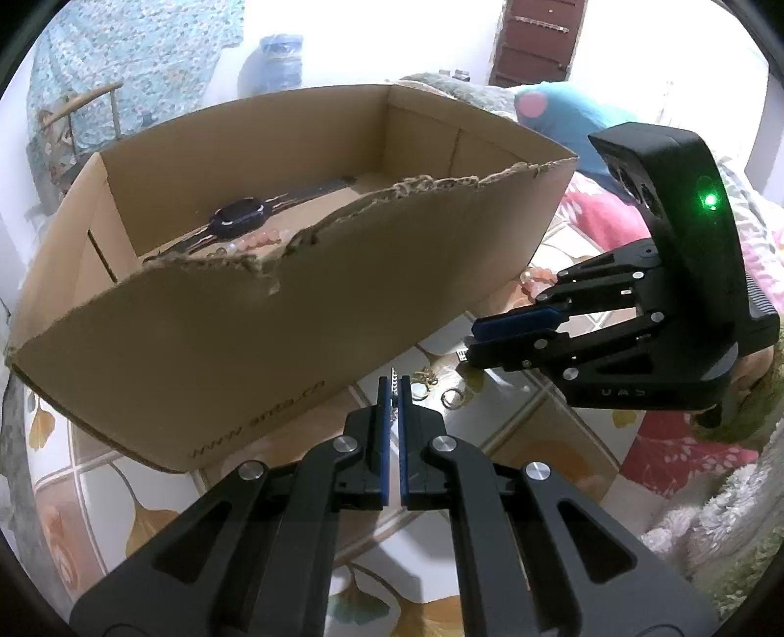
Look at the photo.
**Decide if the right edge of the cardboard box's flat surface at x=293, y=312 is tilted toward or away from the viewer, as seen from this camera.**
Away.

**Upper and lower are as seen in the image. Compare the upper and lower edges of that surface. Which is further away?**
Lower.

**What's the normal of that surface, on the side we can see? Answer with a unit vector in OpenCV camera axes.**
[0.62, 0.67, -0.40]

